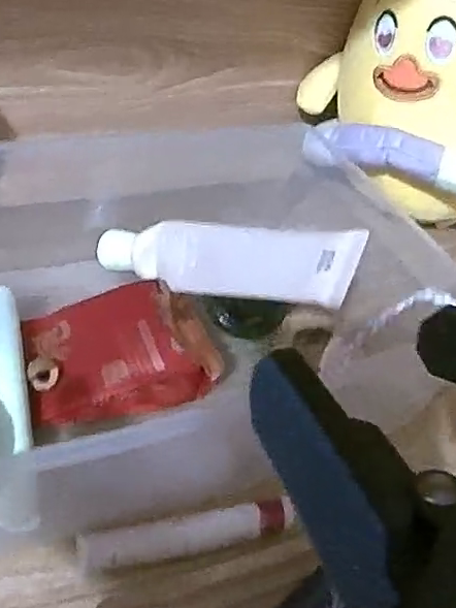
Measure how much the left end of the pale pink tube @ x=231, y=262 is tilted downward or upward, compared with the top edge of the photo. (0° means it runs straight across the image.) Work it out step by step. Ends: left x=96, y=245; right x=365, y=277
Result: Up by 7 degrees.
